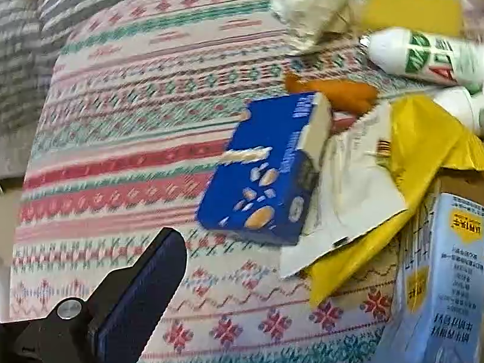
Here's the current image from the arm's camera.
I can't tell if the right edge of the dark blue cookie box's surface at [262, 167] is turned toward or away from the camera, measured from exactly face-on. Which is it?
toward
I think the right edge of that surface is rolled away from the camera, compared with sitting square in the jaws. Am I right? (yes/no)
no
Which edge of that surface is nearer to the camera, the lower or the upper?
lower
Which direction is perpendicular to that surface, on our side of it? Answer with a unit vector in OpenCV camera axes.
x=-0.57, y=-0.49, z=-0.66
